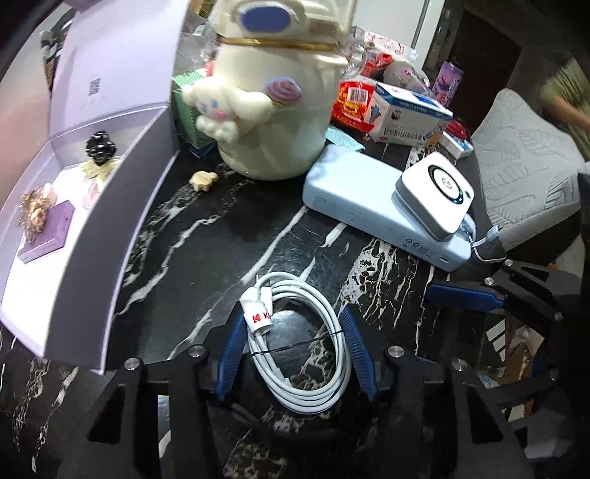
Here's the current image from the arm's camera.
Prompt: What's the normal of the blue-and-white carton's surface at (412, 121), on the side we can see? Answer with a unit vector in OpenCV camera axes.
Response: x=0.22, y=0.84, z=-0.49

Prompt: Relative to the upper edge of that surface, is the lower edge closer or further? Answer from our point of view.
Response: Further

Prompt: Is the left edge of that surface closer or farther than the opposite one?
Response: Closer

